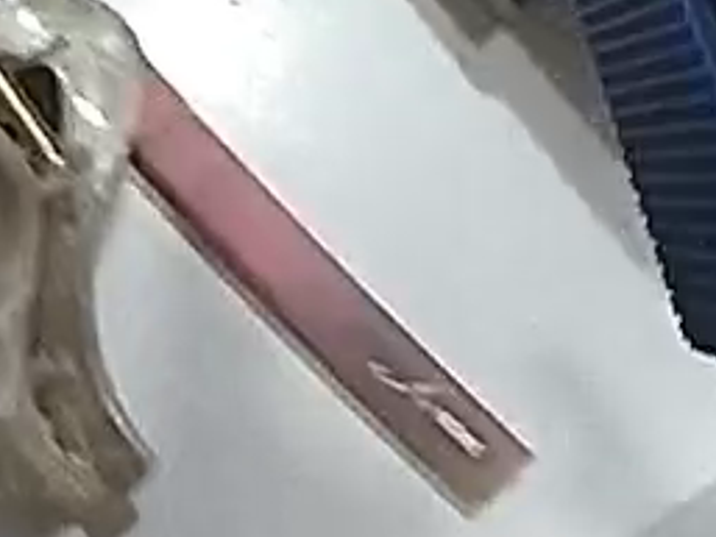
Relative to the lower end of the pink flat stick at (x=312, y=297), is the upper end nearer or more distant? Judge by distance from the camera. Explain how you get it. Ends: upper (x=126, y=95); lower (x=504, y=491)
Axis, lower to upper (right, down, forward): x=-0.66, y=-0.73, z=-0.18
Result: Nearer
